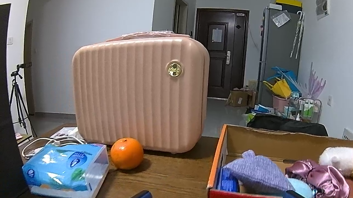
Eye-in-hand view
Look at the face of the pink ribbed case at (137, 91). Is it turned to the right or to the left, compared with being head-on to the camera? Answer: Left.
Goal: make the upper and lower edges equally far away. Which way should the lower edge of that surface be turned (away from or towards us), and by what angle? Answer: Turn it towards us by 10°.
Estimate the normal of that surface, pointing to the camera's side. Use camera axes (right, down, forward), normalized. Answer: (-0.26, 0.19, -0.95)
